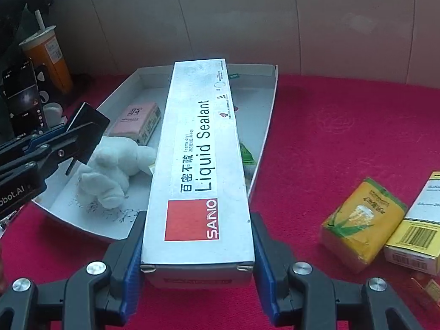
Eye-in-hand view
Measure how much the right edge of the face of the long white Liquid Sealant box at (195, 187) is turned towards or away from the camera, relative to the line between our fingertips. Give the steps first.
Normal (right, down, forward): (-0.05, -0.67, -0.74)
Line between the fingertips: (1.00, 0.00, 0.09)
Result: 6° towards the camera.

